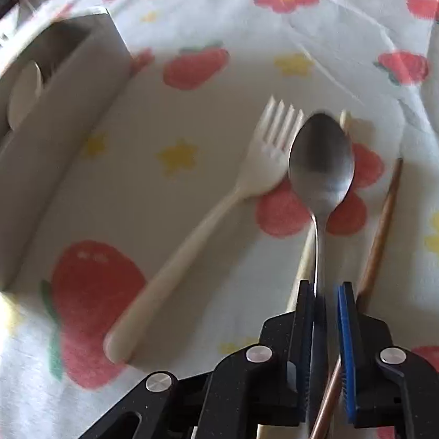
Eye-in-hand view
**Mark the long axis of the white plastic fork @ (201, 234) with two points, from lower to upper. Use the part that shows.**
(108, 359) and (306, 115)

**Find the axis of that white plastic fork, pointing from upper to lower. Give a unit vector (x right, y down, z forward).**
(-0.64, 0.76, -0.11)

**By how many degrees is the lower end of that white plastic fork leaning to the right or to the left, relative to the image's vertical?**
39° left

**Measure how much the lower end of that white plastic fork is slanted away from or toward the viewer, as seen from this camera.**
3° toward

